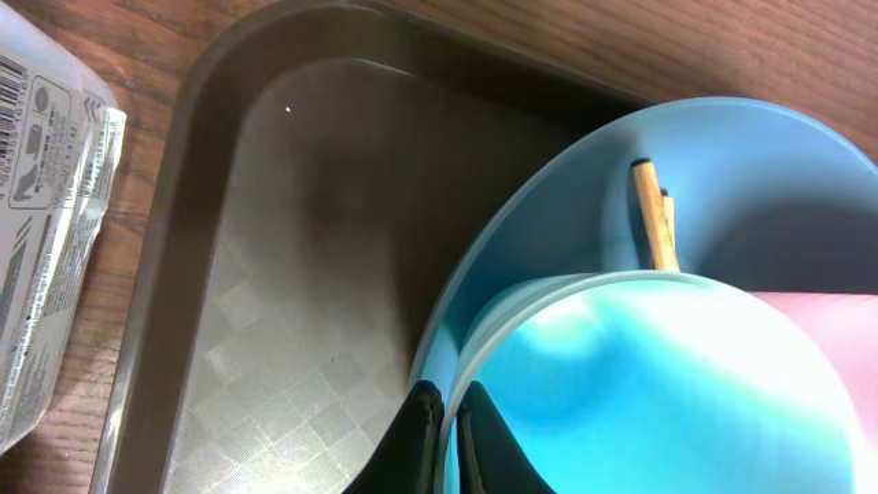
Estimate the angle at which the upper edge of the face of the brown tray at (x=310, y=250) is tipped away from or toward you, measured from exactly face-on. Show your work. Normal (right, down, forward): x=0.27, y=0.05, z=-0.96
Result: toward by 4°
